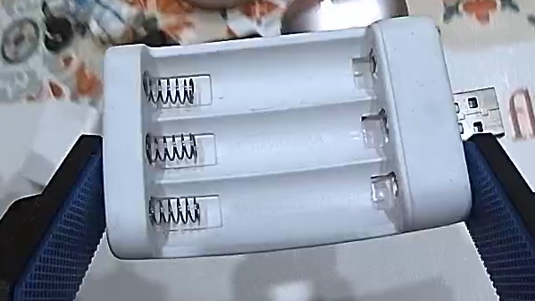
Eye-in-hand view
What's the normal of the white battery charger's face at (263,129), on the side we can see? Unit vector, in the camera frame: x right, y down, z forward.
[-0.02, -0.27, -0.96]

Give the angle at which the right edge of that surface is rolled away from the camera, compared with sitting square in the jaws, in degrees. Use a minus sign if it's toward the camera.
0

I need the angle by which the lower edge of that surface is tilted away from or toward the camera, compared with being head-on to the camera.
18° toward the camera.

